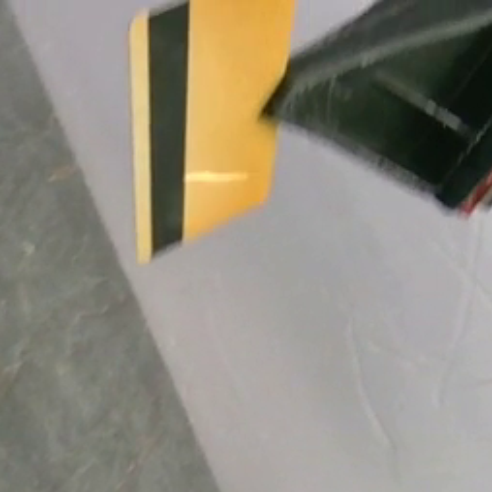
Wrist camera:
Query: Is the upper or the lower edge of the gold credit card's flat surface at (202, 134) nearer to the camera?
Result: The upper edge
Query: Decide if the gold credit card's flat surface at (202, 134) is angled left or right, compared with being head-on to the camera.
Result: Right
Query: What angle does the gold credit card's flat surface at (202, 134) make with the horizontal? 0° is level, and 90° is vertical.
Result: 65 degrees
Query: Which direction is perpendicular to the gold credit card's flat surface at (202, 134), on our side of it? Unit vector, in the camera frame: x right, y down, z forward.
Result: (0.59, 0.57, -0.57)
